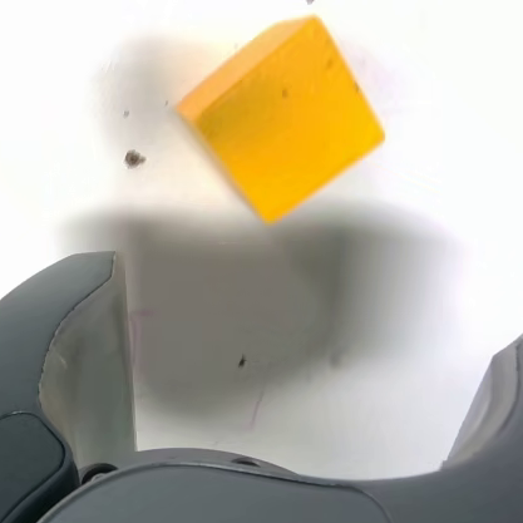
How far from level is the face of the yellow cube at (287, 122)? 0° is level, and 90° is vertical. 0°
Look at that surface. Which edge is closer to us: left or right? the left edge
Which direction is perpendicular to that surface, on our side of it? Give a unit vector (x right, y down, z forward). x=0.28, y=0.38, z=-0.88
